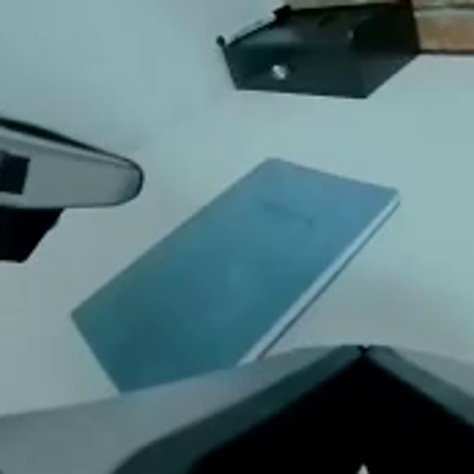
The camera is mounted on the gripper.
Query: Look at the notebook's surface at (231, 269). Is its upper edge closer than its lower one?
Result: No.
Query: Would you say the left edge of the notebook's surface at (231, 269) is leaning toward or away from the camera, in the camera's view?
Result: Away.
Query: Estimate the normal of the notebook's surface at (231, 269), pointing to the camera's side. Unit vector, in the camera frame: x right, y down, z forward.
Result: x=-0.38, y=-0.73, z=-0.57
